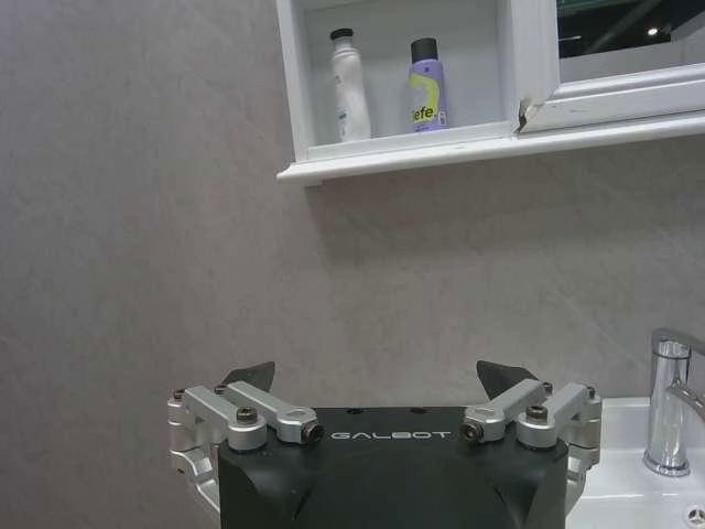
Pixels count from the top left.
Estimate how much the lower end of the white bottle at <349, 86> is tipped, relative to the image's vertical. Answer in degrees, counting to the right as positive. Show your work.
Ends: lower <357, 140>; upper <341, 28>
Result: 8
